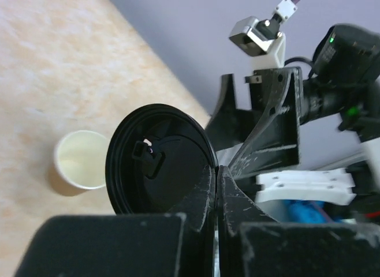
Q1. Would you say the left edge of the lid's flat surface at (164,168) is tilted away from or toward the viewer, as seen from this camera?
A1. Away from the viewer.

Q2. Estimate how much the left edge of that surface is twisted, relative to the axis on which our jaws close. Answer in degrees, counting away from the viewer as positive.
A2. 23

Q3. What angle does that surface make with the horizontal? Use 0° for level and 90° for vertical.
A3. 76°.

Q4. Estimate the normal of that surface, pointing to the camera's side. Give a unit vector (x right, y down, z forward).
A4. [-0.49, 0.03, -0.87]

